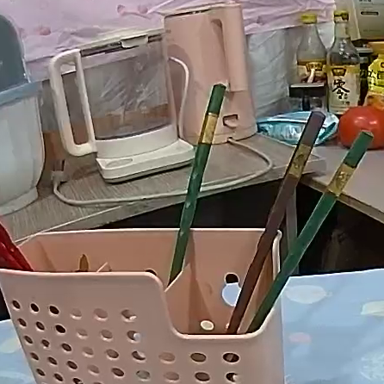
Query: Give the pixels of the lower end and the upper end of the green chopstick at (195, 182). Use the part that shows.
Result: (173, 283) and (220, 83)
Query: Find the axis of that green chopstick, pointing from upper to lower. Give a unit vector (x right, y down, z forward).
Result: (-0.20, 0.98, 0.01)
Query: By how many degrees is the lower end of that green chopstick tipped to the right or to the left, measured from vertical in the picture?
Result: To the left by 13°
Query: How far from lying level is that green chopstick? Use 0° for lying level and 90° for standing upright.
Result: 65°
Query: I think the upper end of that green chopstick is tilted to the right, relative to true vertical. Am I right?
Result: Yes
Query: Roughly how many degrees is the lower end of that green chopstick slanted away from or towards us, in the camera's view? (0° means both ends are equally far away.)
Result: Towards us by 1°
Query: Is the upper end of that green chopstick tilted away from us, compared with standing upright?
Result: Yes
